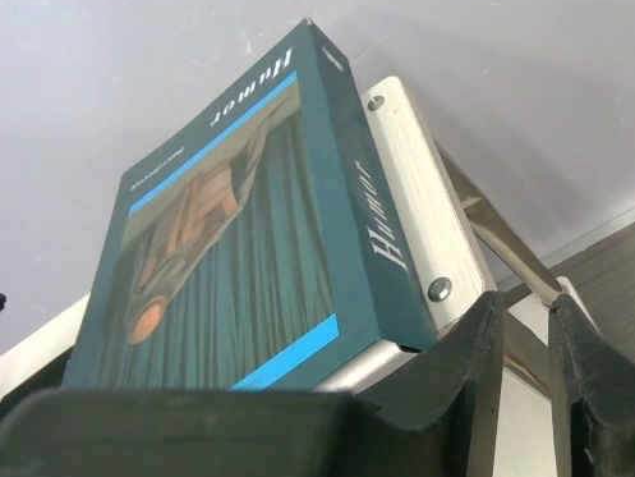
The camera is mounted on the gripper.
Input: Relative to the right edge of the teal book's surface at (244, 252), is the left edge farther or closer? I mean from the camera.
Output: Farther
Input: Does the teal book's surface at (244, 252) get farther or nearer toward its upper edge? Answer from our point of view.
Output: Farther
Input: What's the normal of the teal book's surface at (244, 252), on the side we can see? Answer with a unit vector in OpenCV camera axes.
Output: x=-0.69, y=-0.50, z=-0.51
